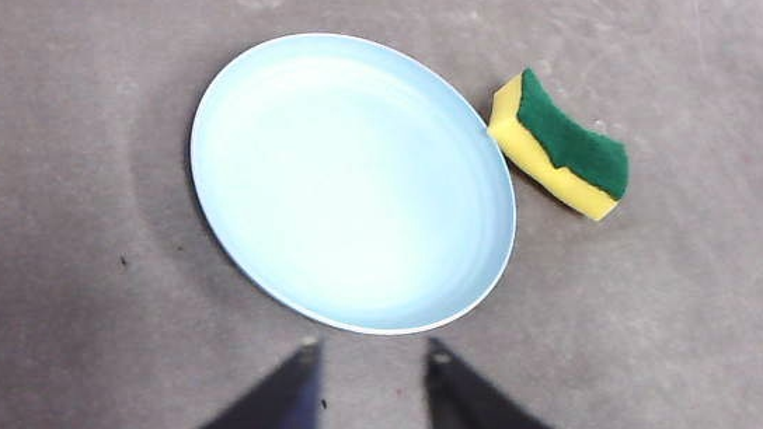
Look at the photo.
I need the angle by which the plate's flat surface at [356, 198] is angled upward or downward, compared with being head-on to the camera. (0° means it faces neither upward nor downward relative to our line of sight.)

30° upward

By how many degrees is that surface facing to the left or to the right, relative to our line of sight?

22° to the right

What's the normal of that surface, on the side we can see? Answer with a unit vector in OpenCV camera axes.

x=0.35, y=-0.45, z=-0.82

